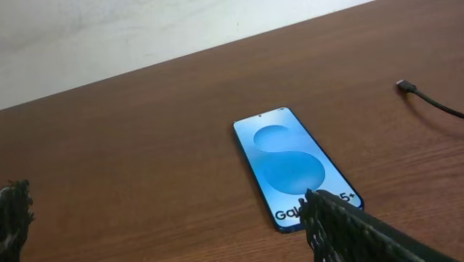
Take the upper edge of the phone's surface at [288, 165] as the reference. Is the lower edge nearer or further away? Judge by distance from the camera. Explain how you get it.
Normal (right, down, forward): [-0.19, -0.75, -0.64]
Result: Nearer.

